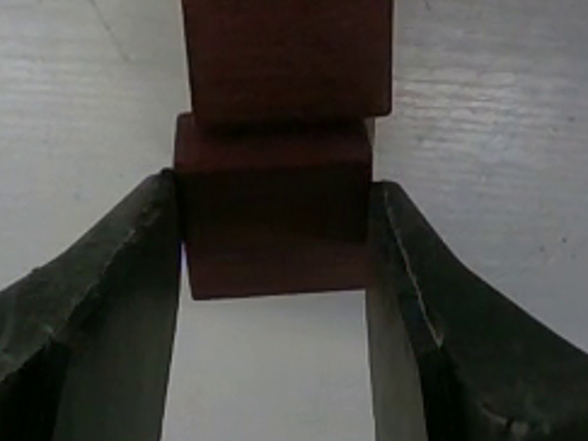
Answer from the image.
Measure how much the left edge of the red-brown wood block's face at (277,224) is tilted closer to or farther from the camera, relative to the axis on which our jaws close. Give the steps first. Normal (right, down, forward): (0.06, 0.60, -0.80)
Line between the fingertips: (1.00, 0.01, -0.02)
Result: 5 degrees closer
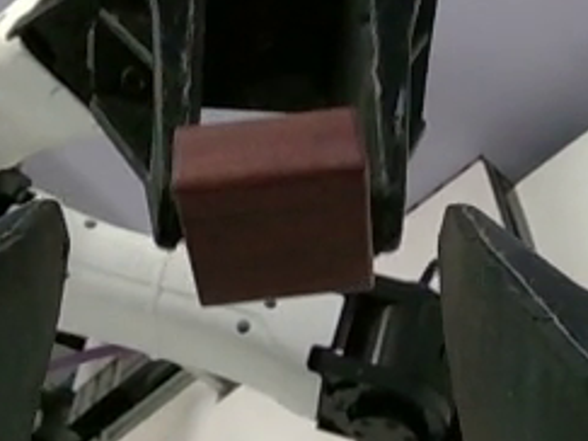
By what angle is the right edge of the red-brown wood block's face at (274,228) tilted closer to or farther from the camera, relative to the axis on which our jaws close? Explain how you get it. Normal (right, down, forward): (-0.01, 0.72, -0.69)
Line between the fingertips: (1.00, 0.00, 0.00)
Result: 0 degrees
